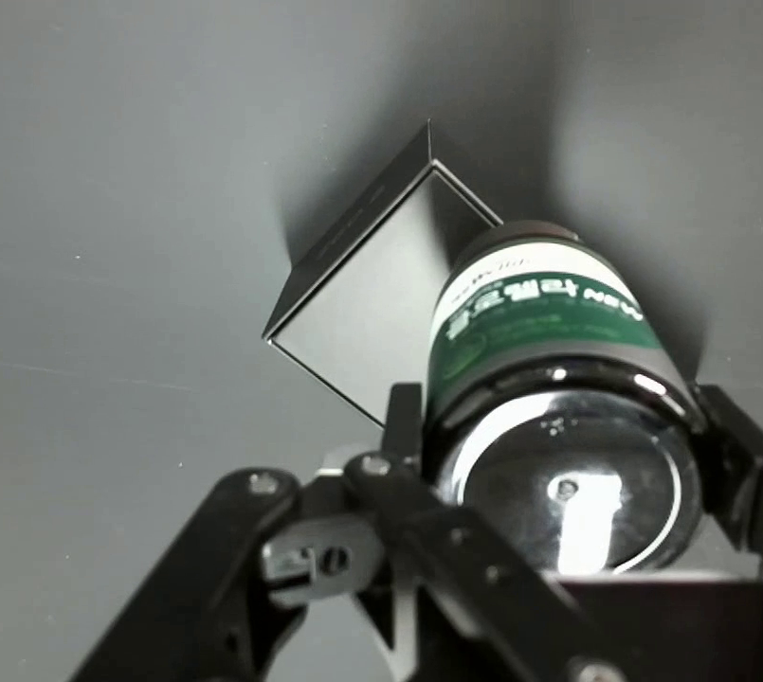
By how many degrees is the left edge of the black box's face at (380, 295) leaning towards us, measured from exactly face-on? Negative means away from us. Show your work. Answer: Normal (right, down, forward): x=-0.09, y=0.48, z=-0.88
Result: -6
